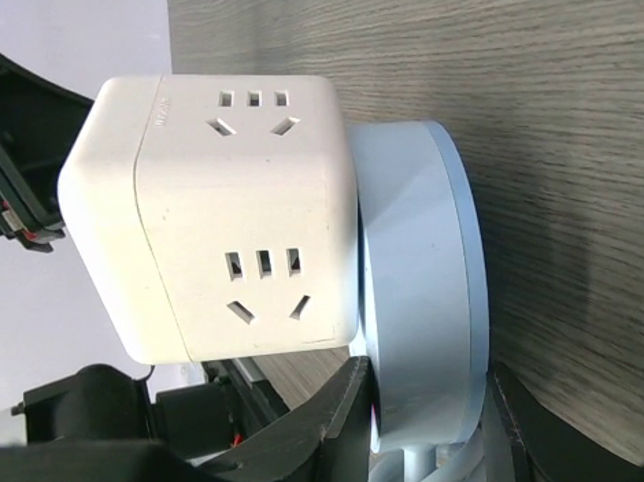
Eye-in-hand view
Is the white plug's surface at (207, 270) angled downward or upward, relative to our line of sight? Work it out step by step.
Normal (right, down, forward): x=0.02, y=0.54, z=-0.84
Result: down

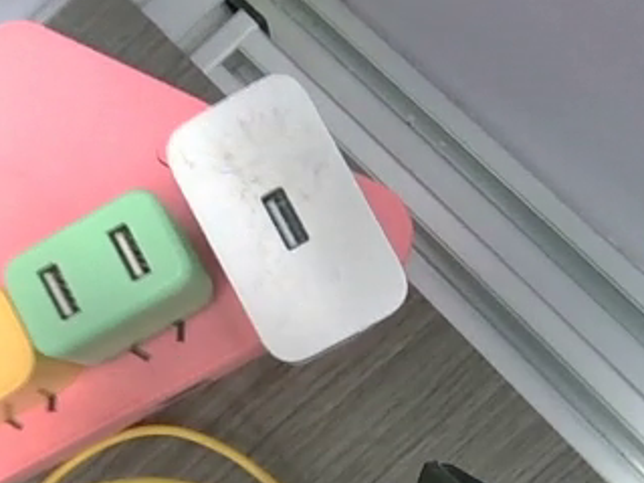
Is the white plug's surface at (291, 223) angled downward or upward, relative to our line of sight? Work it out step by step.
Normal (right, down, forward): x=0.06, y=-0.21, z=-0.98
Result: up

